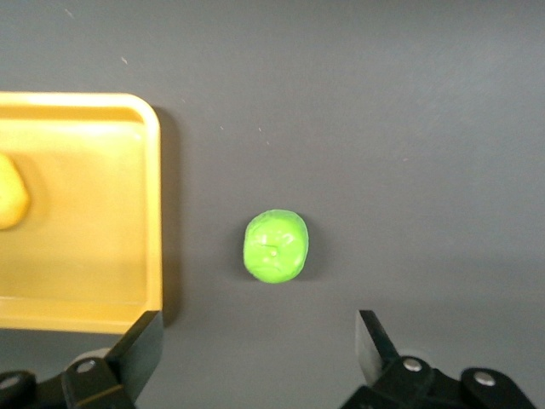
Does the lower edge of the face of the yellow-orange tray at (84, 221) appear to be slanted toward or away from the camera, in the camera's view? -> Away.
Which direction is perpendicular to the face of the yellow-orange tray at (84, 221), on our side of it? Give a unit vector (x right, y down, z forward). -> [-0.06, 0.10, -0.99]
